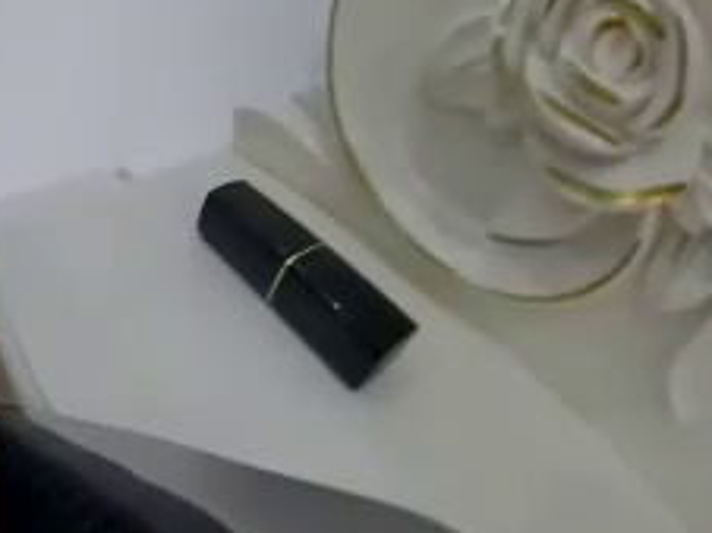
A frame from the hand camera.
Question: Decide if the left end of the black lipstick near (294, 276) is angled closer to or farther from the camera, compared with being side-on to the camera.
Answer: Farther

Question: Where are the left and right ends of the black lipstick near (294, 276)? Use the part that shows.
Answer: (204, 199) and (388, 360)

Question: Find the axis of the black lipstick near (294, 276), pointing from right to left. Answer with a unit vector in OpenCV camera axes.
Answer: x=-0.76, y=-0.61, z=0.23

